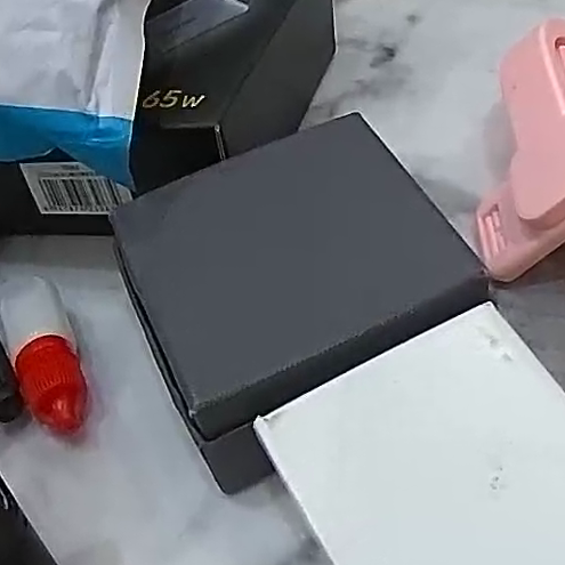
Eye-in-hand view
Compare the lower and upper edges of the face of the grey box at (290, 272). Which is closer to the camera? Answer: Lower
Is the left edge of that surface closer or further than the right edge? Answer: Further
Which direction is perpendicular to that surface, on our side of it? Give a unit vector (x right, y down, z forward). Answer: x=-0.14, y=-0.67, z=-0.73
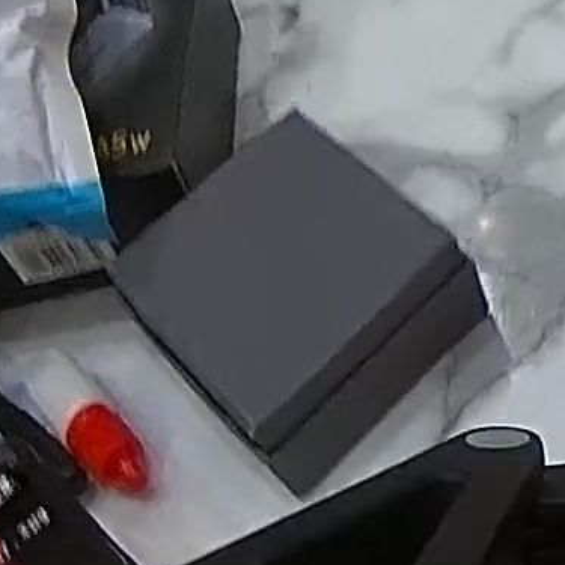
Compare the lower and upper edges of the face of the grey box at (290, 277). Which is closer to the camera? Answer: Lower
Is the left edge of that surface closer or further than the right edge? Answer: Further
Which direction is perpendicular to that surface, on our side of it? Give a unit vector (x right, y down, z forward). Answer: x=-0.30, y=-0.55, z=-0.78
